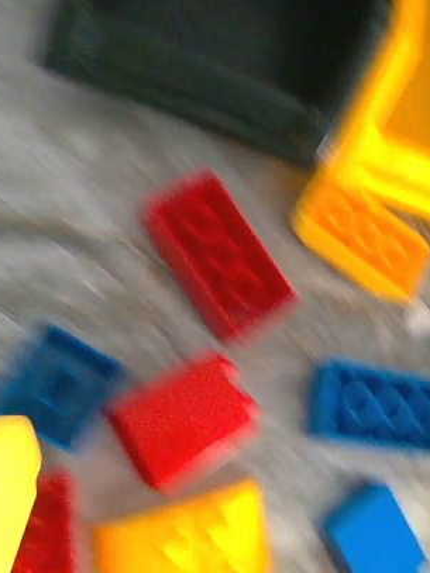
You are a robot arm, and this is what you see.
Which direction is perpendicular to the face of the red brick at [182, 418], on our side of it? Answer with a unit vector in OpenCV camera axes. [0.31, -0.20, -0.93]
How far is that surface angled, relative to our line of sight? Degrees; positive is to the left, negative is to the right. -15
